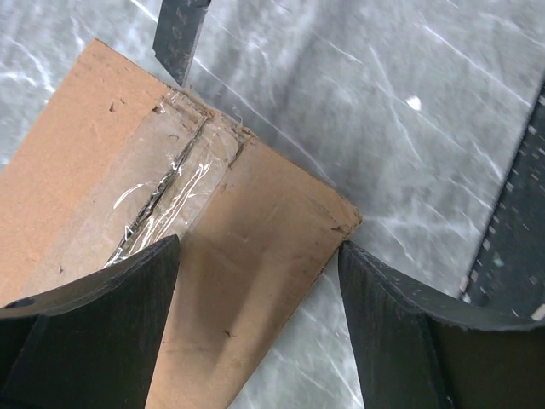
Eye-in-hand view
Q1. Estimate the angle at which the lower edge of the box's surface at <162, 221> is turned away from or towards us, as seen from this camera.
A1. towards us by 2 degrees

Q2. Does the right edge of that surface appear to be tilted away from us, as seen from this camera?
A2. no

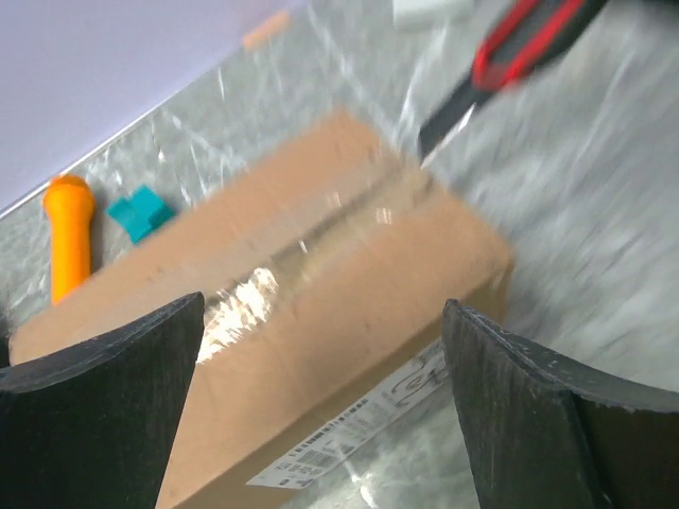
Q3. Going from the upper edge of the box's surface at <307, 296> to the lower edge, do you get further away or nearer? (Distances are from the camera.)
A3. nearer

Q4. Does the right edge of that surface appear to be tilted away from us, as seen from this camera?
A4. no

